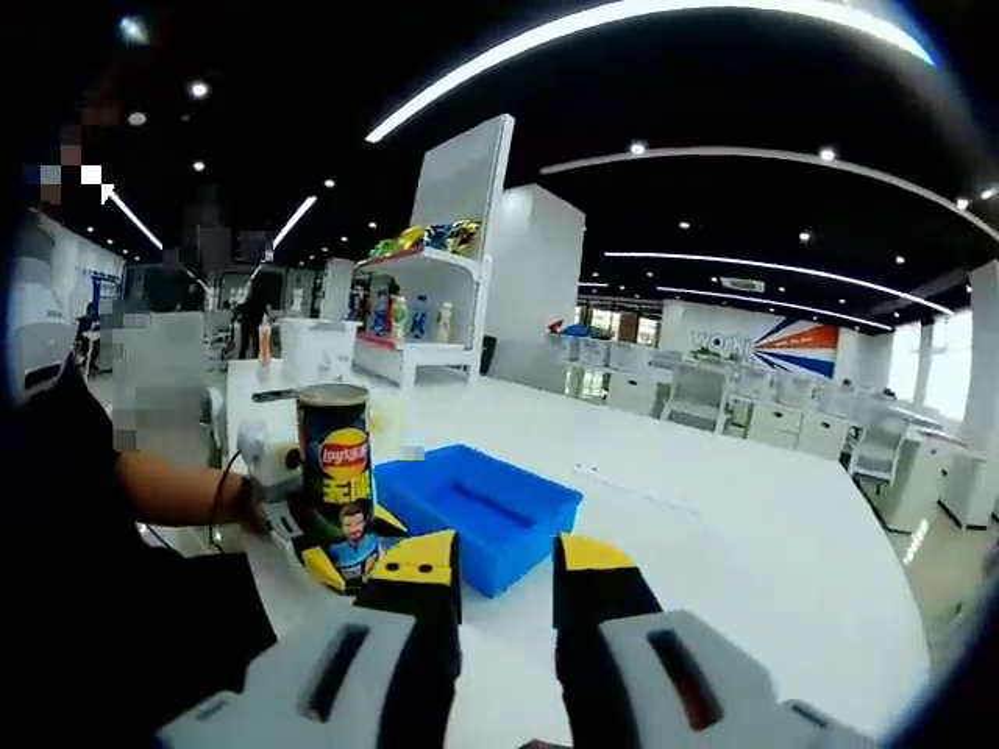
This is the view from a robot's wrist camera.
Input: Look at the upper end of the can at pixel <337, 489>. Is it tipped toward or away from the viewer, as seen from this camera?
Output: Toward.
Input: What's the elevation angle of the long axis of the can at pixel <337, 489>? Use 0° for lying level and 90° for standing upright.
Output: 88 degrees.
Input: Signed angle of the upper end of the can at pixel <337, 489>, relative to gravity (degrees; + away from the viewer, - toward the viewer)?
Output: 1
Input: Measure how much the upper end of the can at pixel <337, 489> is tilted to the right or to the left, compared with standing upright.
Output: 2 degrees left.
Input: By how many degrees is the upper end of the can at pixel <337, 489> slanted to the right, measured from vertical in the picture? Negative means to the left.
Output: -9
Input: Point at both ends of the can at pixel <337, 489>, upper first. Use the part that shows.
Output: <328, 384> and <360, 591>
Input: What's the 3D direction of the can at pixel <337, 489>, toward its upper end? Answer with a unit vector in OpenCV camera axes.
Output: x=0.07, y=-0.98, z=-0.16
